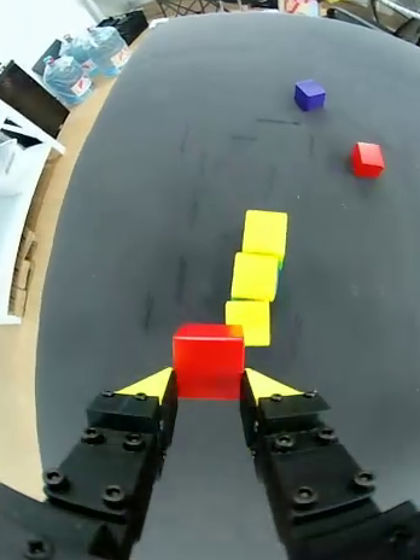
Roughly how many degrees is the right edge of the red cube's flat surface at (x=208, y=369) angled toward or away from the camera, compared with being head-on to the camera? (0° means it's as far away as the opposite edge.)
Toward by 2 deg
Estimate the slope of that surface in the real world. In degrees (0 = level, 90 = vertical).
13 deg
